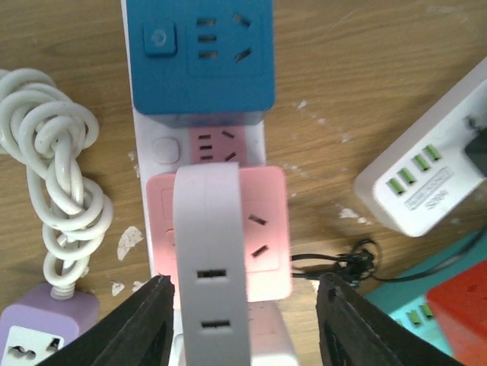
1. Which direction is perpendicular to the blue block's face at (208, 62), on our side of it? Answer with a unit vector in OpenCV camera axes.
x=0.04, y=0.09, z=-0.99
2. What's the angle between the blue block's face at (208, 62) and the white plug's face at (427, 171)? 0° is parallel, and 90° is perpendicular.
1°.
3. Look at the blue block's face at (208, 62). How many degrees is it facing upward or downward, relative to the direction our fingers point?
Upward by 20°.
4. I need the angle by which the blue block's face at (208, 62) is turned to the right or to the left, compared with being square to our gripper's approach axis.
To the right by 3°.
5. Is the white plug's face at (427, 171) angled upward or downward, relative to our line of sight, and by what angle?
Downward by 3°.
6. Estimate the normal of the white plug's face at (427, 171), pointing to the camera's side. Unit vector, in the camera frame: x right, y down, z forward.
x=0.03, y=0.07, z=-1.00
